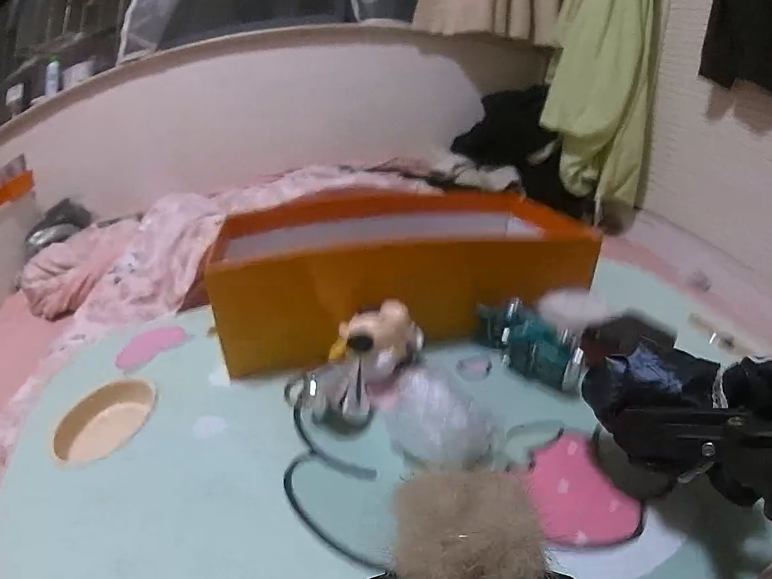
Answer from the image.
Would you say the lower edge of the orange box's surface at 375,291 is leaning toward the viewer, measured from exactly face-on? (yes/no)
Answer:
No.
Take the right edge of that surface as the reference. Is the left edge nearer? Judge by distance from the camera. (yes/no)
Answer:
Yes.
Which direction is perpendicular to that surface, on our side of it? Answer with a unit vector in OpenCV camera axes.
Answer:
x=0.27, y=0.40, z=-0.87
